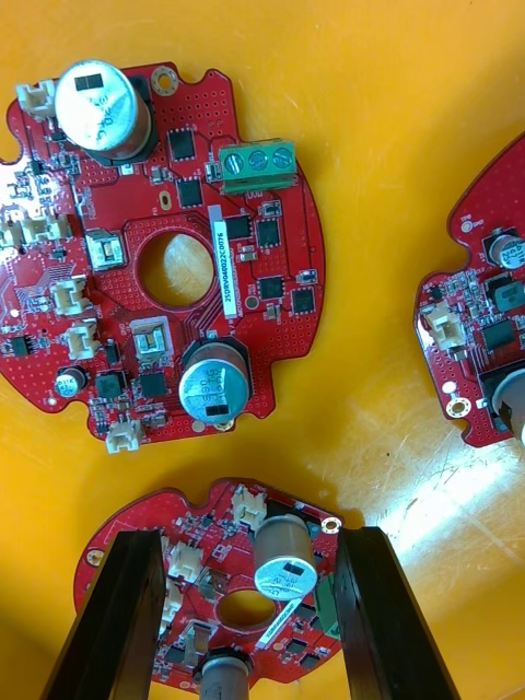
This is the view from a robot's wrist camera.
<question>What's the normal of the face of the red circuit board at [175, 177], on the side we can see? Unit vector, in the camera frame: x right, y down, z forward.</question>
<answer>(0.07, 0.29, -0.95)</answer>
